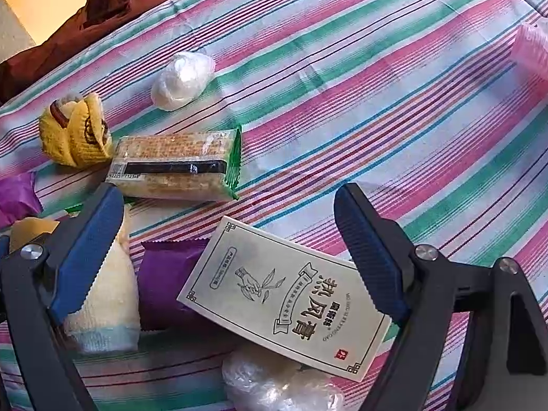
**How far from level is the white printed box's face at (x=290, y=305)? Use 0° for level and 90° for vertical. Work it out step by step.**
Normal (right, down, forward): [-0.22, -0.31, -0.92]
Up: [-0.19, -0.29, -0.94]
Result: 2°.

